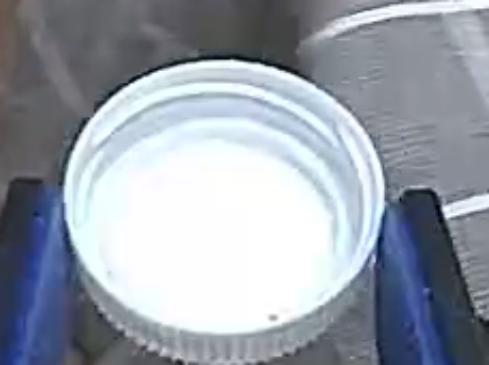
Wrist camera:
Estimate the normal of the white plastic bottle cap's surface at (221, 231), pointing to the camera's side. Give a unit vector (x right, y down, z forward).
(-0.08, -0.43, -0.90)
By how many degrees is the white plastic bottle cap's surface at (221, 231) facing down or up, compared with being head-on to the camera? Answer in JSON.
{"direction": "up", "degrees": 24}
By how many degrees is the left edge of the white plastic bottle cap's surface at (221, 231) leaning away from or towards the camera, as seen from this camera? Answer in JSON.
{"direction": "away", "degrees": 6}
